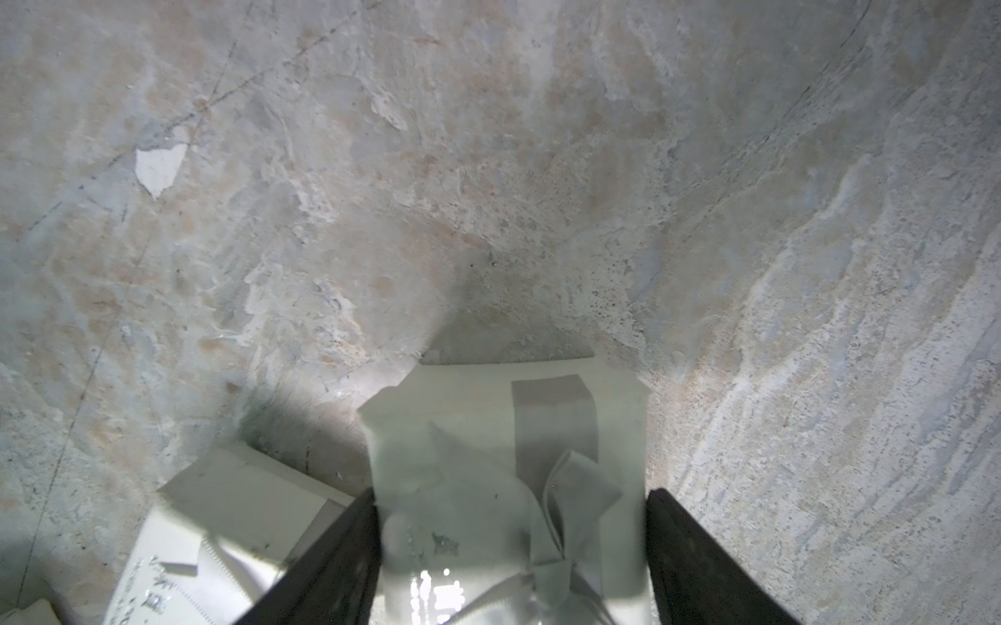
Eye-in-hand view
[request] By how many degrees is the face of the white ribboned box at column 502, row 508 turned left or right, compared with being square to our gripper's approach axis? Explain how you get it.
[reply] Normal (right, down, forward): [-0.01, 0.04, -1.00]
Fingers: [0.03, -0.45, 0.89]
Result: Right by 1 degree
